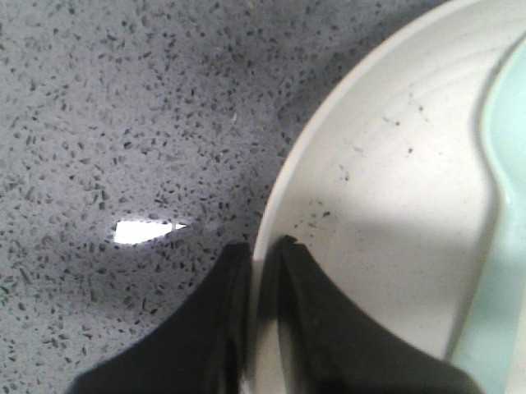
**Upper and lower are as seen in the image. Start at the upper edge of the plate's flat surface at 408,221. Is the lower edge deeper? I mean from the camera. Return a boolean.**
true

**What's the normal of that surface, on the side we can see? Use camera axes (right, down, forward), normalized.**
[0.04, 0.17, -0.98]

